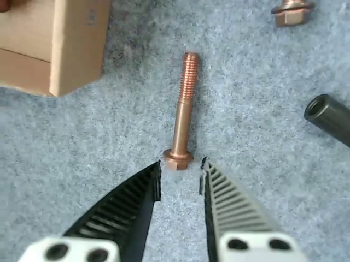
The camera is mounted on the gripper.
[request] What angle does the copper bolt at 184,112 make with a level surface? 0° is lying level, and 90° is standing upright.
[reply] 3 deg
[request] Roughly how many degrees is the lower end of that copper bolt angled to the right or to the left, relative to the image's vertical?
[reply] left by 8 deg
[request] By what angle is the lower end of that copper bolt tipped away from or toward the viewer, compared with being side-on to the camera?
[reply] away by 16 deg
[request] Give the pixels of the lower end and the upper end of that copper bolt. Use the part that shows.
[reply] 176,170 and 192,52
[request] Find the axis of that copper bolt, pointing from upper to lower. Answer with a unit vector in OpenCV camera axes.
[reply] (-0.12, 0.93, 0.34)
